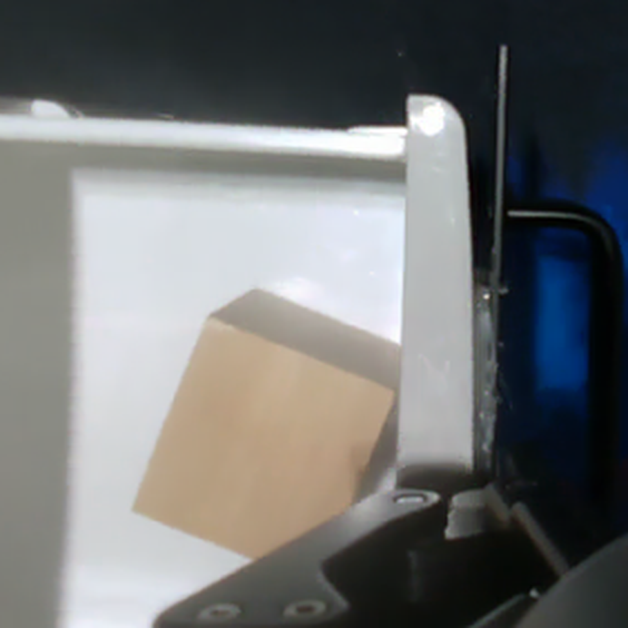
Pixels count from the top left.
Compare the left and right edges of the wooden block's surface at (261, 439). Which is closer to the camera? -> right
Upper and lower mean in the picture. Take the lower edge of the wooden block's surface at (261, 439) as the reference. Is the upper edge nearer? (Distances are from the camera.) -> yes
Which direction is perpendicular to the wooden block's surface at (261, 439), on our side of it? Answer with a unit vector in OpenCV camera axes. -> (-0.16, 0.15, -0.98)
